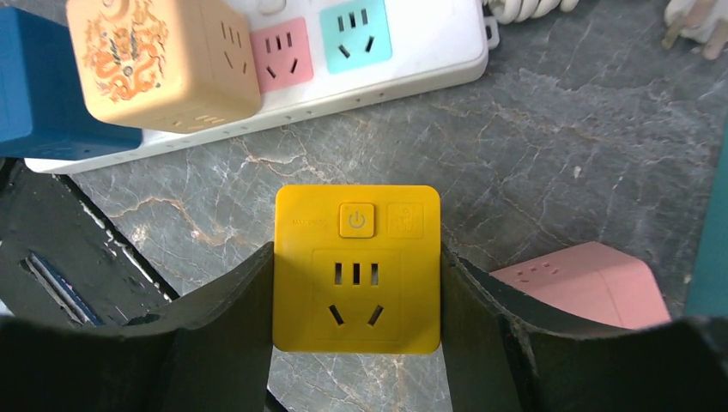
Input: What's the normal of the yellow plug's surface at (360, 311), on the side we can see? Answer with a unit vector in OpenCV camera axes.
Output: x=0.00, y=-0.07, z=-1.00
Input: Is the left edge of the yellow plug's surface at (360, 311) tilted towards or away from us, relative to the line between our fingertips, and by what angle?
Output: 0 degrees.
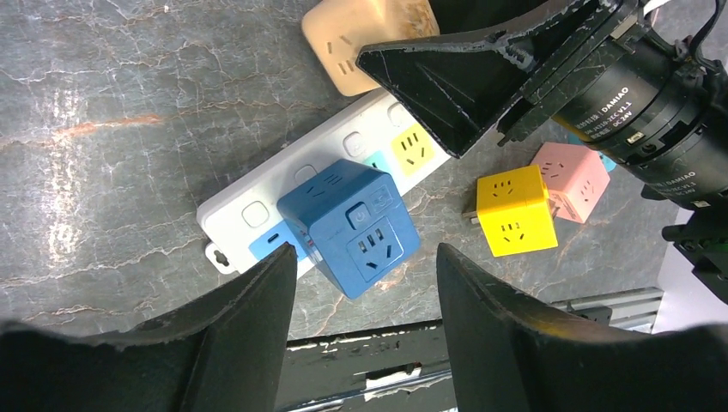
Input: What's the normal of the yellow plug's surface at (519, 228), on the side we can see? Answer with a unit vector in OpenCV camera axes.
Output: x=-0.25, y=0.59, z=-0.77
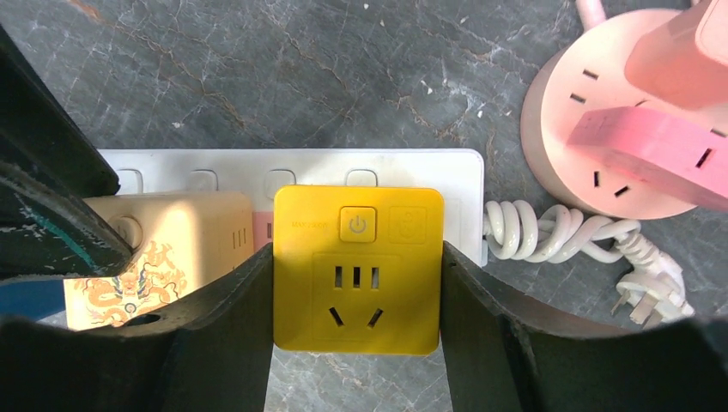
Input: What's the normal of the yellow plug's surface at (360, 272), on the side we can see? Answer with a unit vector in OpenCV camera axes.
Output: x=-0.02, y=0.04, z=-1.00
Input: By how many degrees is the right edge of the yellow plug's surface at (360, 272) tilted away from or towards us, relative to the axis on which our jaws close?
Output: 1 degree towards us.
